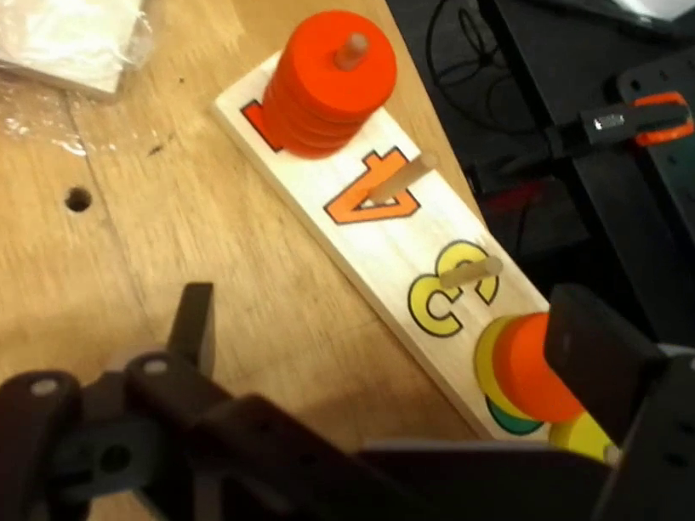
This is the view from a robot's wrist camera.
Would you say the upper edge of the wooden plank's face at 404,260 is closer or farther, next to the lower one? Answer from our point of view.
Farther.
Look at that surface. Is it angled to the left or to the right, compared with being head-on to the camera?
Right.
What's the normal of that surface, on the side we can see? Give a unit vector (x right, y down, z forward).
x=0.33, y=-0.15, z=-0.93
